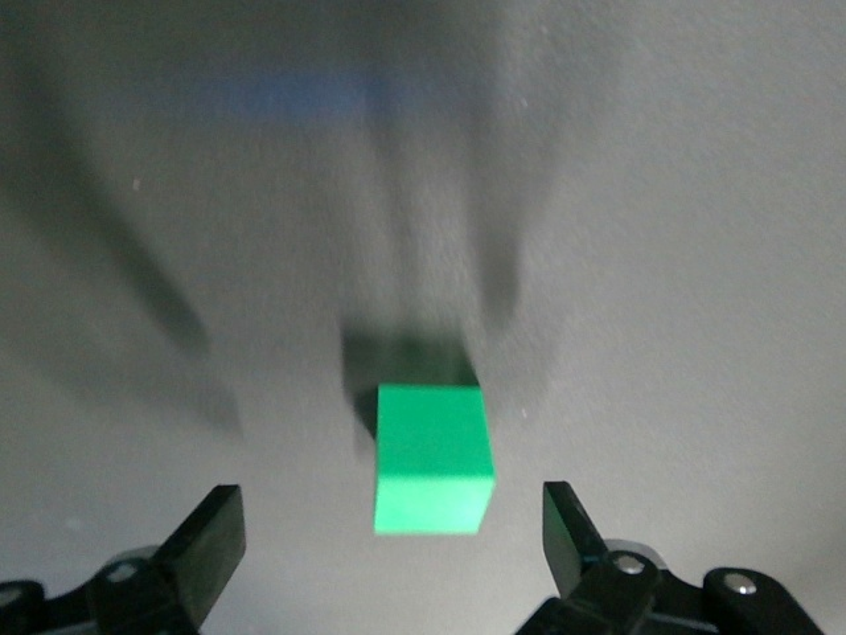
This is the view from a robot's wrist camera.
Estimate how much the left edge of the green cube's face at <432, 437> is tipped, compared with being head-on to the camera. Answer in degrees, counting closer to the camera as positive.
7
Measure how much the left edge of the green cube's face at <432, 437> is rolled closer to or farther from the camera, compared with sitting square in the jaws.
Closer by 6°.
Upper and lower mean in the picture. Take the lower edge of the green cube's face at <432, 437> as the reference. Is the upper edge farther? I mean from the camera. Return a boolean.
True
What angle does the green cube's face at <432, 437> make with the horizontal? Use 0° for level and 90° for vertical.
87°.
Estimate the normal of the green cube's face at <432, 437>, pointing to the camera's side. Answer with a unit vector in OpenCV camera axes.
[0.09, -0.71, -0.70]
